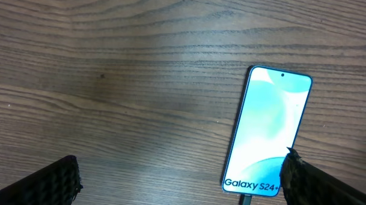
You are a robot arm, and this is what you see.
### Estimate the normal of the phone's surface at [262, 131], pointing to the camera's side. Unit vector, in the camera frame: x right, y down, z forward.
(0.09, 0.22, -0.97)

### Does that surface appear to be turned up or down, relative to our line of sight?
down

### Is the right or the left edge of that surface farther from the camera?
right

